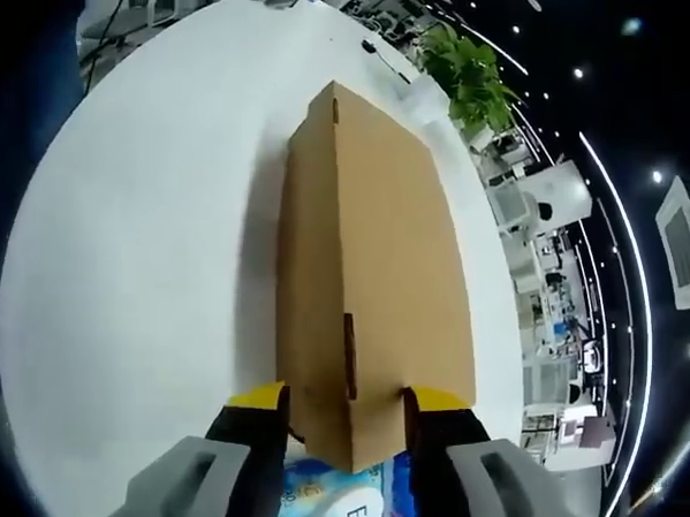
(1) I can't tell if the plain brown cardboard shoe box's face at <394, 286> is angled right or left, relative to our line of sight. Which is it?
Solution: right
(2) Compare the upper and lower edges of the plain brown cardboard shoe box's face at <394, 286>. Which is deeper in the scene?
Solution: upper
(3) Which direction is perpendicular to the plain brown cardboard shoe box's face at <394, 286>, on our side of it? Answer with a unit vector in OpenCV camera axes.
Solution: x=0.61, y=-0.32, z=-0.73
